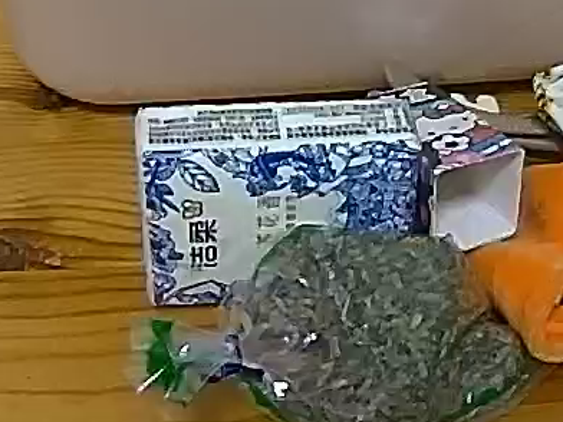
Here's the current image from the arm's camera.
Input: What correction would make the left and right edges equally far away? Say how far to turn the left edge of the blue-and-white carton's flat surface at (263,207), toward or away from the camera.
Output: turn it away from the camera by 6°
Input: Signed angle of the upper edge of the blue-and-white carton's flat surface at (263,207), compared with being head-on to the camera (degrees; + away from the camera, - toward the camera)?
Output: -31
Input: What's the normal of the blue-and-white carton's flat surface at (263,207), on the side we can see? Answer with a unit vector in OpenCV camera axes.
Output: (0.10, 0.52, -0.85)
